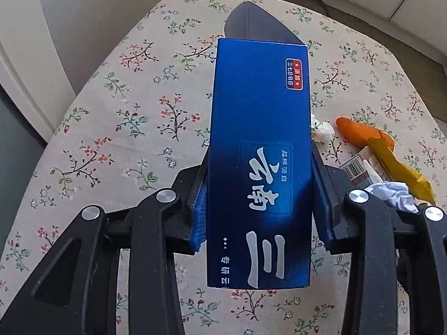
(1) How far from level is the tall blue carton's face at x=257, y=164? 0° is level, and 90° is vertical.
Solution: 20°
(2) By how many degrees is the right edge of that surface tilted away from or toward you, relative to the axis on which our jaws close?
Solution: 6° away from me
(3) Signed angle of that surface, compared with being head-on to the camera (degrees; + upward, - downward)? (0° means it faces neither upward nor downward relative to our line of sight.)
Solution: 1
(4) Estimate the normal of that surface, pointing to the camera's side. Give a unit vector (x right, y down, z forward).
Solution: [-0.03, -0.01, -1.00]
